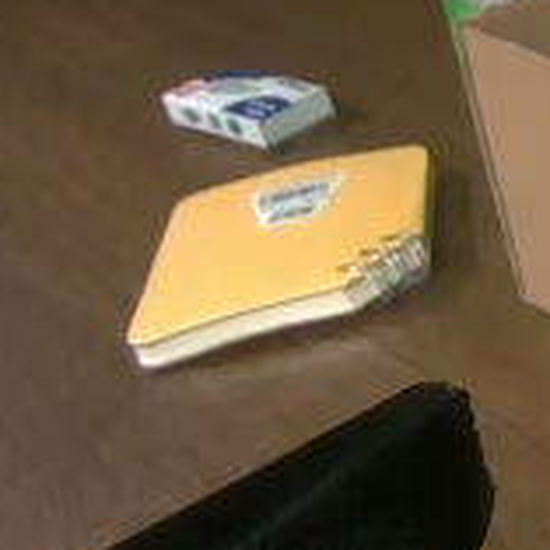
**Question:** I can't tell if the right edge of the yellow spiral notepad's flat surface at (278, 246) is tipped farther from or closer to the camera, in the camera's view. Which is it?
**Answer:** closer

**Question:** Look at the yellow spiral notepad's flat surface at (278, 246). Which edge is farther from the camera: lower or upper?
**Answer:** the upper edge

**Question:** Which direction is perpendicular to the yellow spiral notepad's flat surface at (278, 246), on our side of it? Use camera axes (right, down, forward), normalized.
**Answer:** (-0.33, -0.77, -0.55)

